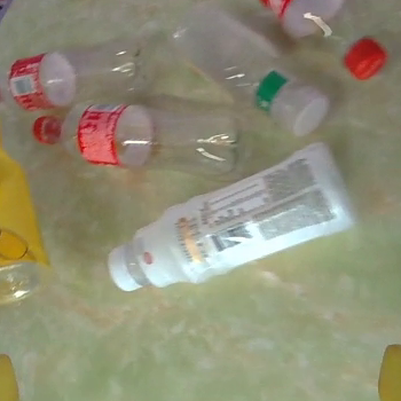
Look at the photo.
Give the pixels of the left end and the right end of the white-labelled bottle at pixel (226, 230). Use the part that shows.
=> (111, 277) and (344, 182)
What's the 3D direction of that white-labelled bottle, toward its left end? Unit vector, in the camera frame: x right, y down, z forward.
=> x=-0.87, y=0.38, z=0.31
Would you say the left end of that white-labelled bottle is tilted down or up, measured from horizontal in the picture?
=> down
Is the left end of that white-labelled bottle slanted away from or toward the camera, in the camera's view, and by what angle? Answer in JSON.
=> {"direction": "away", "degrees": 18}
